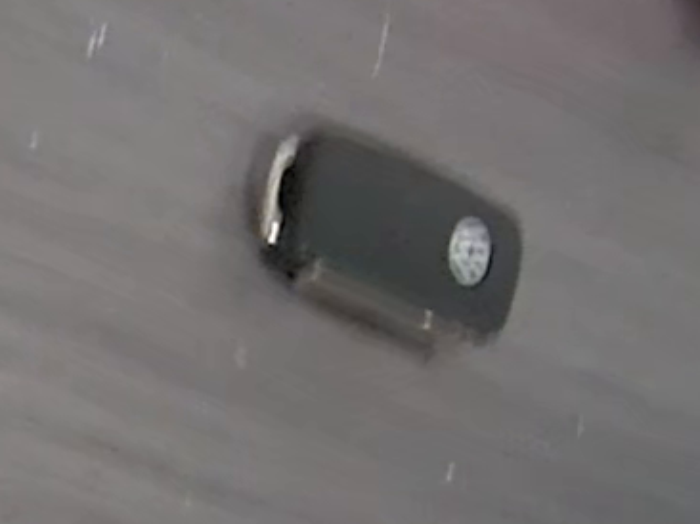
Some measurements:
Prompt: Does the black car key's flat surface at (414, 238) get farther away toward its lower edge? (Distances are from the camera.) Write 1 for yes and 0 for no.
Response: 0

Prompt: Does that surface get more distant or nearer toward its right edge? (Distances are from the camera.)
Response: More distant

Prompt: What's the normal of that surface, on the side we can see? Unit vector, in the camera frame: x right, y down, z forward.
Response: (0.70, -0.30, -0.64)

